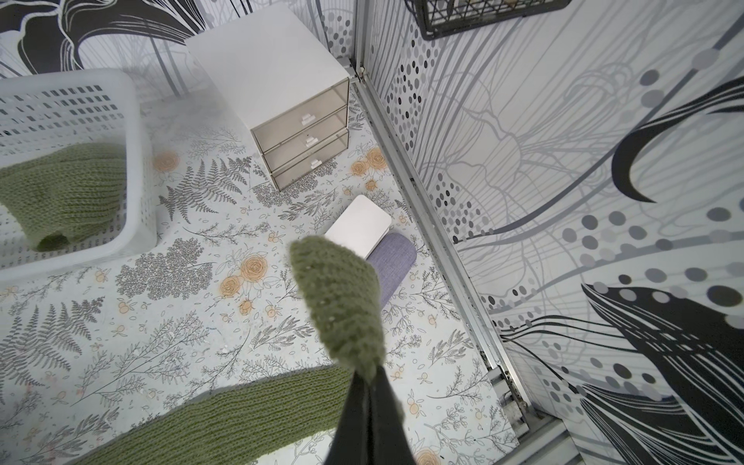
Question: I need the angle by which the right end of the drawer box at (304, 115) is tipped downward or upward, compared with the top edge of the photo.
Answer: 30 degrees upward

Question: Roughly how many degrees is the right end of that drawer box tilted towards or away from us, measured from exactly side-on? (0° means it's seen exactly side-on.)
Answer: 19 degrees away from us

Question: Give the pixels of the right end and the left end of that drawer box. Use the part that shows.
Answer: (352, 88) and (256, 142)

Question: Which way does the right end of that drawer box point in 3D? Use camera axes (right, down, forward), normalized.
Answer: [0.76, -0.57, 0.31]

